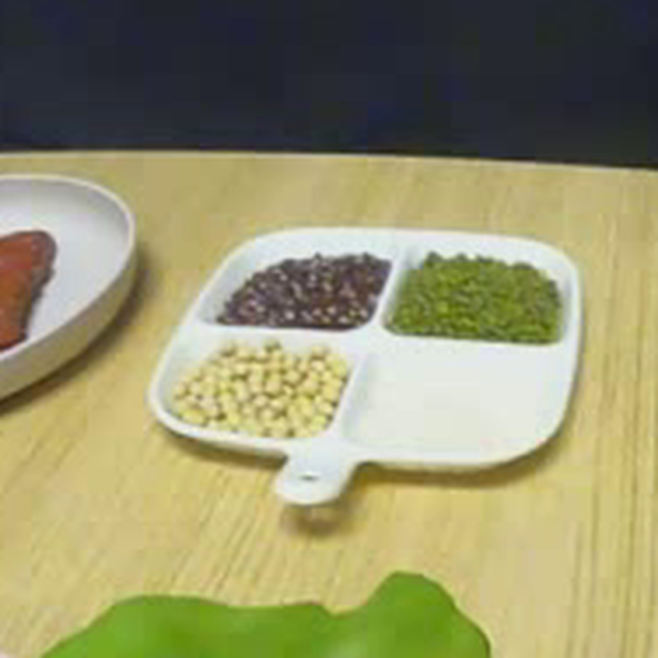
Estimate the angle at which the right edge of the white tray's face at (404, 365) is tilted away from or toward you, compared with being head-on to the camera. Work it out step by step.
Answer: Normal (right, down, forward): (-0.12, -0.81, -0.58)
Result: toward by 7 deg
